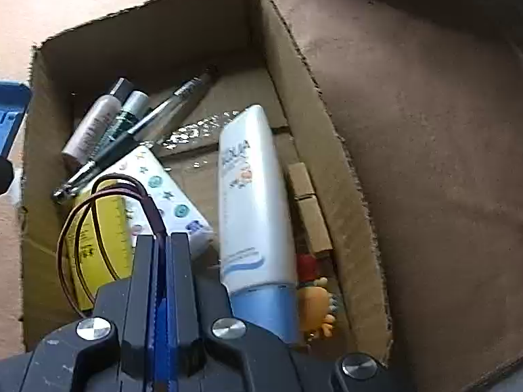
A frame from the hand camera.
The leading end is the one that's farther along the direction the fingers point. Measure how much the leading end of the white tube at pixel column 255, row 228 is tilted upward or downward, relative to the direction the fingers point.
Upward by 37°
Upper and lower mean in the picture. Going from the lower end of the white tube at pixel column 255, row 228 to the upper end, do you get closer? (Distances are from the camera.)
No
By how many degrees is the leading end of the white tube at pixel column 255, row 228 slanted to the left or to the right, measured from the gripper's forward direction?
To the left by 1°
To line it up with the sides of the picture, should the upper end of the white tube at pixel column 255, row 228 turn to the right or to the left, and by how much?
Turn it to the right by 8°
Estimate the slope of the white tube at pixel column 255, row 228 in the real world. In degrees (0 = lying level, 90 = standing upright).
7°
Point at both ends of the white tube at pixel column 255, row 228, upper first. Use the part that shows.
column 237, row 107 and column 269, row 347
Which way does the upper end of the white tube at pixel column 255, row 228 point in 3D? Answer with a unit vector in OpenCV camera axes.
(-0.14, -0.86, 0.49)
